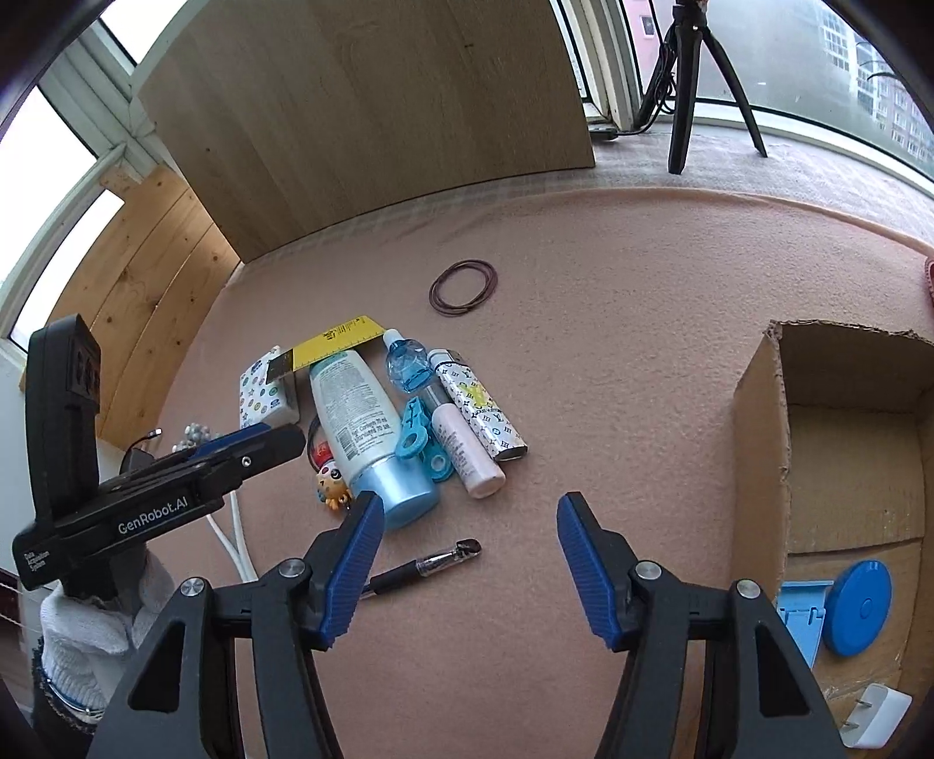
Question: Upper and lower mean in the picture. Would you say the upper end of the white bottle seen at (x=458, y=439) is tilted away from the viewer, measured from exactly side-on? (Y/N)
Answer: Y

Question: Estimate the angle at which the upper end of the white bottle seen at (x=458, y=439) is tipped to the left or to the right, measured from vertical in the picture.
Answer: left by 32°

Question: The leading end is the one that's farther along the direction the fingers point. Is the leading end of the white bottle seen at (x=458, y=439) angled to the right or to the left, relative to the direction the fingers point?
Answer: left

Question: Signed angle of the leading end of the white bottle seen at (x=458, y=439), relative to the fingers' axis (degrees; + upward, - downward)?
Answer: 32

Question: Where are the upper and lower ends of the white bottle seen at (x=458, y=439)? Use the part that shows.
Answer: (x=425, y=384) and (x=492, y=493)

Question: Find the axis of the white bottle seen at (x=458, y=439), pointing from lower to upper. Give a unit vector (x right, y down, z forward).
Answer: [-0.45, -0.61, 0.65]

